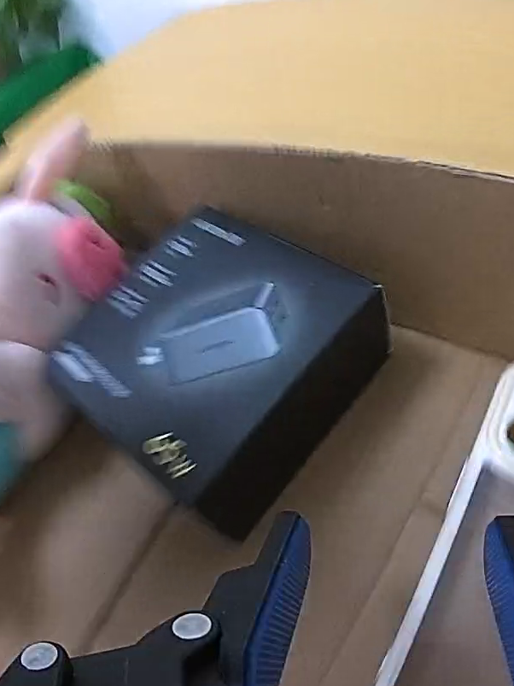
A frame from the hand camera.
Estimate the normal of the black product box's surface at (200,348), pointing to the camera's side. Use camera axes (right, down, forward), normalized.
[-0.27, -0.55, -0.79]

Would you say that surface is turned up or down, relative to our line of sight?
Up

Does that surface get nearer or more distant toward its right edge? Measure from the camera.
Nearer

